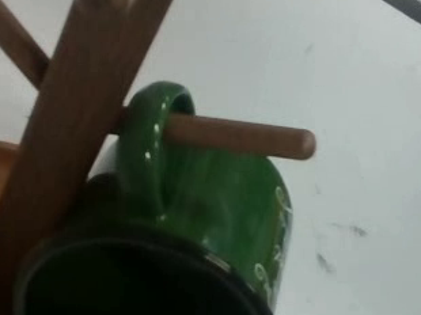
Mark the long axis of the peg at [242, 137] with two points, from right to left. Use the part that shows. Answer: [316, 146] and [167, 127]
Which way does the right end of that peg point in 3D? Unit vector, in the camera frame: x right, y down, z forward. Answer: [0.95, 0.12, -0.27]
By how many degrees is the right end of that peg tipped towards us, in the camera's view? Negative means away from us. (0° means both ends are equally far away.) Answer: 14
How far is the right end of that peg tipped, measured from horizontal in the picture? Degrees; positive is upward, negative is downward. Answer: -7
